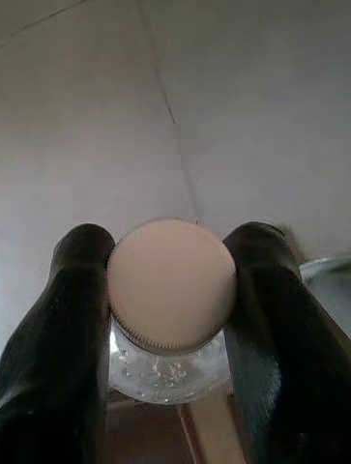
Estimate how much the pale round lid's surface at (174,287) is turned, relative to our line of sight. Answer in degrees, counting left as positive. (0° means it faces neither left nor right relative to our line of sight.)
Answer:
-4
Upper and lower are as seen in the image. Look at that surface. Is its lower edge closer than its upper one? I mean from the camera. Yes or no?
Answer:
yes
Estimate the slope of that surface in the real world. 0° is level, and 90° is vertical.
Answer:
28 degrees
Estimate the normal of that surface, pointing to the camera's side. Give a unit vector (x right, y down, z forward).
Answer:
(0.08, -0.34, -0.94)
